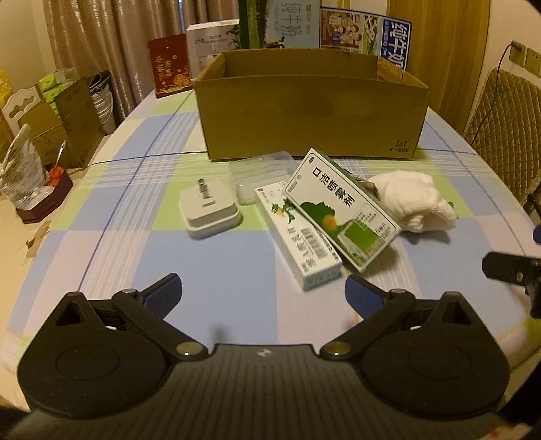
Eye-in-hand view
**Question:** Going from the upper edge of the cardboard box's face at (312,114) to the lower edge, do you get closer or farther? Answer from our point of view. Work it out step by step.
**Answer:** Normal (right, down, forward): [0.02, 0.76, -0.65]
Result: Farther

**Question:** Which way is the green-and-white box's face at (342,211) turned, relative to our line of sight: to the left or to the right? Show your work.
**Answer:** Normal (right, down, forward): [-0.55, 0.07, -0.83]
Result: Left

